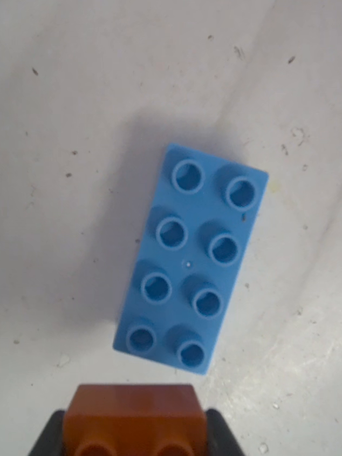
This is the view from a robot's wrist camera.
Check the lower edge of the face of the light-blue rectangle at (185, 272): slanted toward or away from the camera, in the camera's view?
away from the camera
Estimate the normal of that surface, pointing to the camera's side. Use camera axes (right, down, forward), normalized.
x=0.08, y=0.14, z=-0.99
